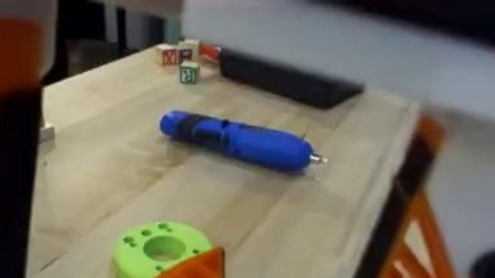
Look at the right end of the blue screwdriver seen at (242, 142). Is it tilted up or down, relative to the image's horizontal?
Down
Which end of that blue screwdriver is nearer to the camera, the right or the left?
Right
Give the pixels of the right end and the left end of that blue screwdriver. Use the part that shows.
(324, 163) and (160, 120)
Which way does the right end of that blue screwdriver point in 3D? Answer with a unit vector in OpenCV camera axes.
x=0.91, y=0.24, z=-0.35
